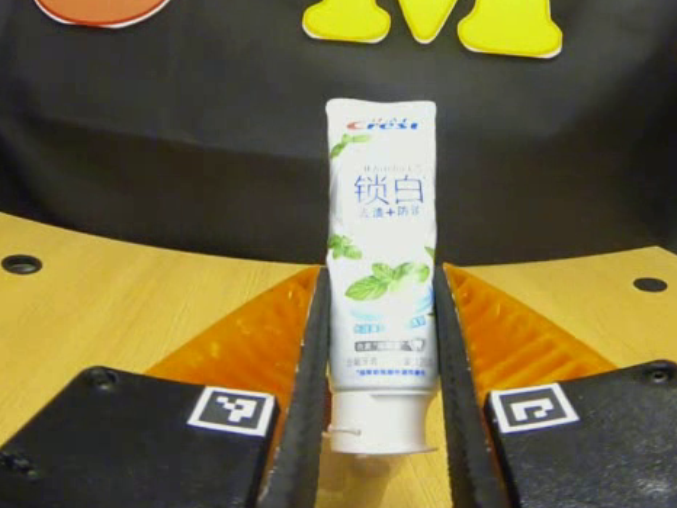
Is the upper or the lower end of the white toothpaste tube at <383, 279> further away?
upper

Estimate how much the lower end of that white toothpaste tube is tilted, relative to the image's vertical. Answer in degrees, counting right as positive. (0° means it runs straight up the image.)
0

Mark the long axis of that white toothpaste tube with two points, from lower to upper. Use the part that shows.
<381, 455> and <384, 99>

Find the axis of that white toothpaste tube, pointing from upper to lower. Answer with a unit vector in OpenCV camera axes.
x=-0.05, y=0.97, z=-0.23

